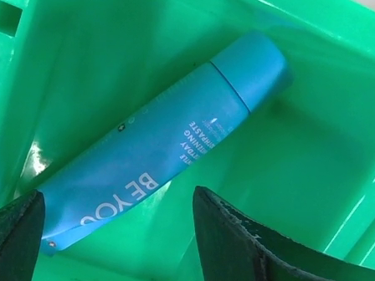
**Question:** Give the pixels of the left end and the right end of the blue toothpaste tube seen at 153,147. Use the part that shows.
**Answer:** 33,239 and 279,50

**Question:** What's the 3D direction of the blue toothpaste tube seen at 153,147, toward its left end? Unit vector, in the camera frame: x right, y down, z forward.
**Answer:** x=-0.79, y=0.61, z=0.08

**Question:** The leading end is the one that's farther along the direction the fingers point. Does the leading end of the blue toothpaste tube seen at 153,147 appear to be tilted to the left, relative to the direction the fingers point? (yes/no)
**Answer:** No.

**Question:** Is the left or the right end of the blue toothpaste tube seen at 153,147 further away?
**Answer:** The left end.

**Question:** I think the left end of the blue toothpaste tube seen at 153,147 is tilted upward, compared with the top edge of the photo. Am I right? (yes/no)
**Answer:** No.

